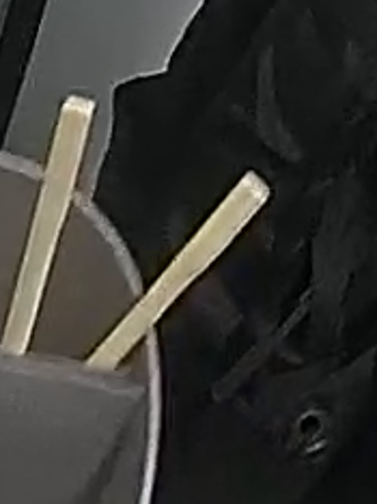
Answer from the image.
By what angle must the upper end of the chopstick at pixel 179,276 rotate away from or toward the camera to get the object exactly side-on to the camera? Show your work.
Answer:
Ends: upper 261,181; lower 94,370
Axis, lower to upper (right, down, forward): (0.63, -0.70, -0.33)
Result: turn it away from the camera by 21 degrees
